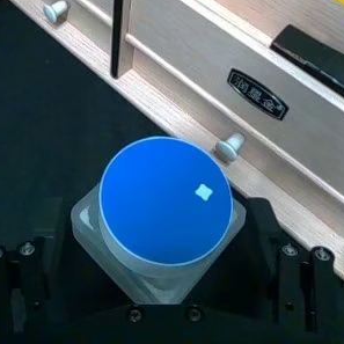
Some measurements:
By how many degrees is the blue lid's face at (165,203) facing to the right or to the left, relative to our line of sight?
6° to the right.
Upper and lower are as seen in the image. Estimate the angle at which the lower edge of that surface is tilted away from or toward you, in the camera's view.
21° toward me.
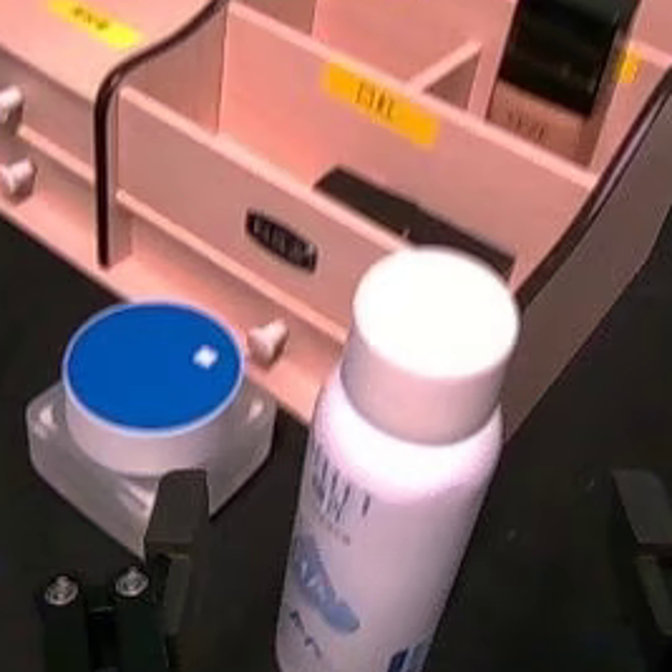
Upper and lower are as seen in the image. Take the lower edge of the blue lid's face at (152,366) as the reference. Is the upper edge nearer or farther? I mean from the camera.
Farther.
